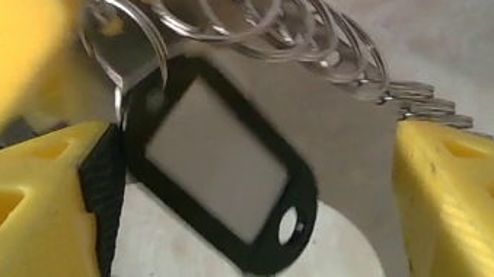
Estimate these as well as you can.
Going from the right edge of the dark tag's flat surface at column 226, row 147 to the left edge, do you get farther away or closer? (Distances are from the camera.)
Closer
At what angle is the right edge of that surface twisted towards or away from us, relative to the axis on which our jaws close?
28° away
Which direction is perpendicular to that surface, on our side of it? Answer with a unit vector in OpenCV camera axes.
x=0.46, y=0.28, z=-0.84
